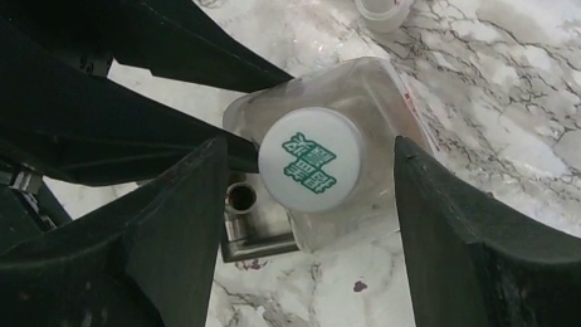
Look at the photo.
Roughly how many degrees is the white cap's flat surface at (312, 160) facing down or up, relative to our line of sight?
7 degrees down
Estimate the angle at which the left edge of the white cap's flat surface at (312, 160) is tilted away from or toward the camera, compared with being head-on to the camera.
6 degrees away from the camera
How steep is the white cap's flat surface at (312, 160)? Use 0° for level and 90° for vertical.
9 degrees
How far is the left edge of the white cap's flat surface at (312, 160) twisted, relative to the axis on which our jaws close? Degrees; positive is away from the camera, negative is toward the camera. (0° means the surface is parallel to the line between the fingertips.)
4
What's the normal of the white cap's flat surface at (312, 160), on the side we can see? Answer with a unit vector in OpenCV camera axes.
[-0.15, 0.13, -0.98]
